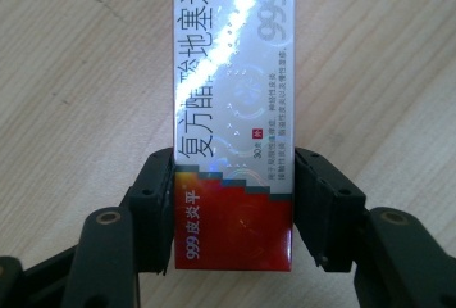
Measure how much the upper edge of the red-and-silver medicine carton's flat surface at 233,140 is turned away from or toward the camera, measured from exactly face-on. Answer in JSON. {"direction": "toward", "degrees": 1}
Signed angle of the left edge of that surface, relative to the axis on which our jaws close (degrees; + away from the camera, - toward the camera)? 4
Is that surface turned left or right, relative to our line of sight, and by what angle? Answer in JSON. {"direction": "right", "degrees": 3}
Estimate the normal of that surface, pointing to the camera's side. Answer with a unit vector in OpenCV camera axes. [0.02, 0.06, -1.00]
